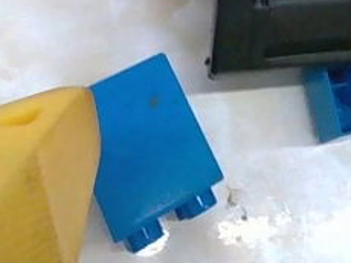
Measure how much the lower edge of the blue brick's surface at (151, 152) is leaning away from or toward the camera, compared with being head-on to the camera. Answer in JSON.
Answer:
{"direction": "toward", "degrees": 7}
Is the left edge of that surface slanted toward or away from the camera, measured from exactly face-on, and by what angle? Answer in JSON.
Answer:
{"direction": "toward", "degrees": 3}
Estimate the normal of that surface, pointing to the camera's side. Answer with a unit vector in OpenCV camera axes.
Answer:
[0.09, -0.15, -0.98]
